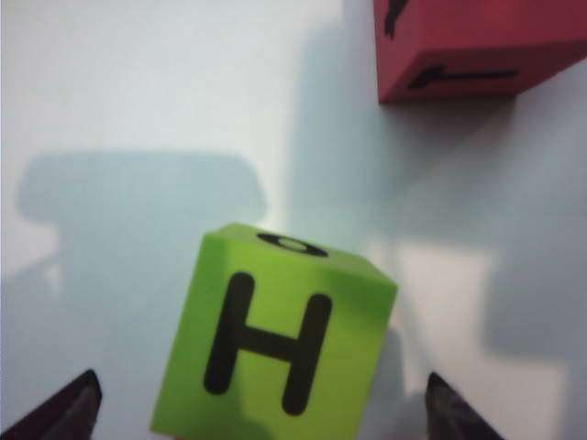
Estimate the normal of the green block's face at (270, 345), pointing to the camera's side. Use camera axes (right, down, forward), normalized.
x=0.00, y=0.04, z=-1.00
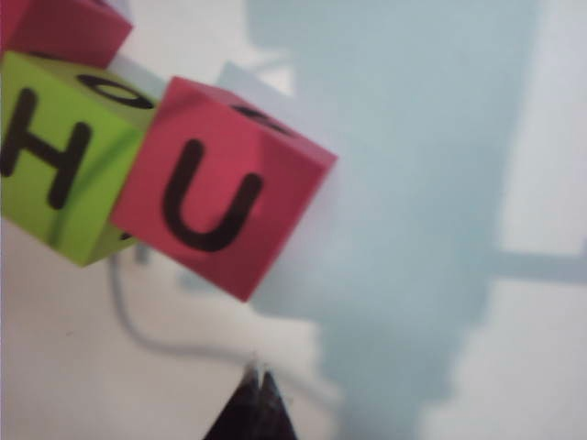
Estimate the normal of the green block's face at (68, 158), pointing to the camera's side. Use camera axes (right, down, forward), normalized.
x=-0.17, y=0.21, z=-0.96
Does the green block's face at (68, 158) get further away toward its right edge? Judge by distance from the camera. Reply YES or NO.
NO
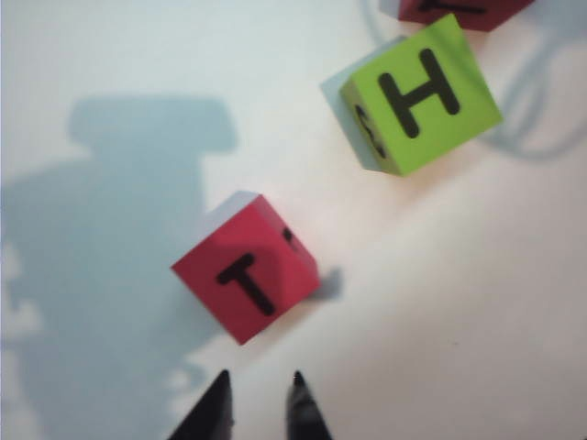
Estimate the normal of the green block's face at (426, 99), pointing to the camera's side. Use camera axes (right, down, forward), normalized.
x=-0.02, y=0.16, z=-0.99
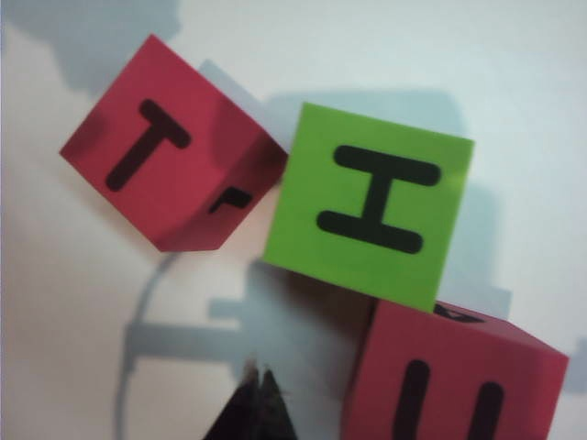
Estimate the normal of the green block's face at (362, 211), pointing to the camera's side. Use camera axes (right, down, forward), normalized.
x=-0.18, y=-0.05, z=-0.98
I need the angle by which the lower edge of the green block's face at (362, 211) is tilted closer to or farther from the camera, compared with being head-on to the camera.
4° closer.
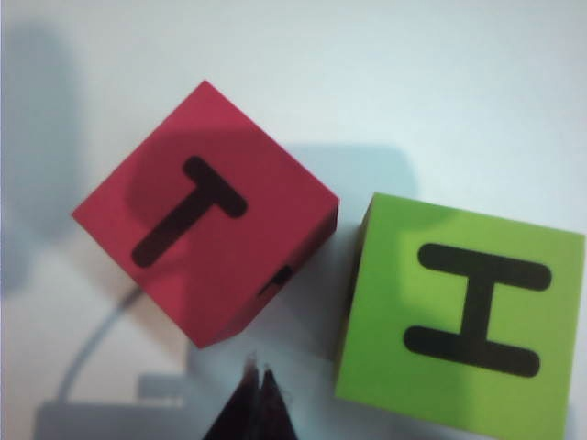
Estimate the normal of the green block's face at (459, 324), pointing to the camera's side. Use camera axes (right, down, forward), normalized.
x=-0.09, y=-0.15, z=-0.98
